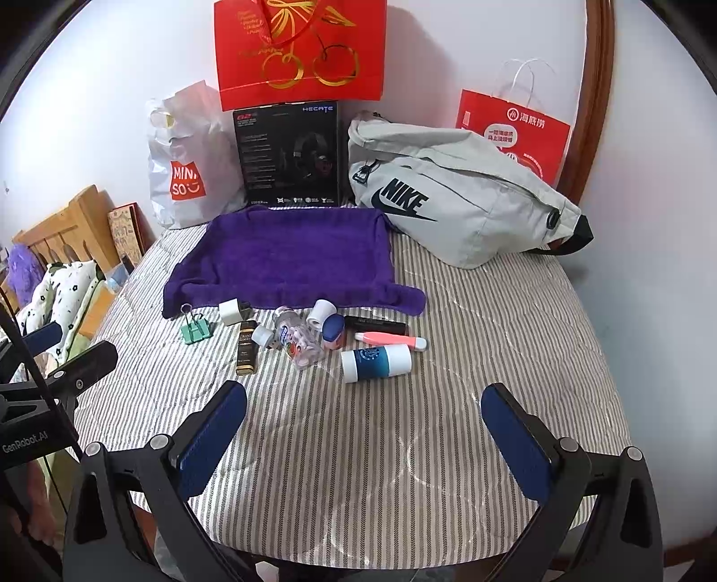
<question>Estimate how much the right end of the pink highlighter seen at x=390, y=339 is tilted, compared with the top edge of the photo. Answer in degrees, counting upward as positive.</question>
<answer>-6</answer>
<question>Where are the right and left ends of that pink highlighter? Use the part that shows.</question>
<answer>x=427, y=343 and x=354, y=335</answer>
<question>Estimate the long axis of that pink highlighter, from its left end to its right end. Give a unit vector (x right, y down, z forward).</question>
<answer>(0.99, 0.09, -0.12)</answer>
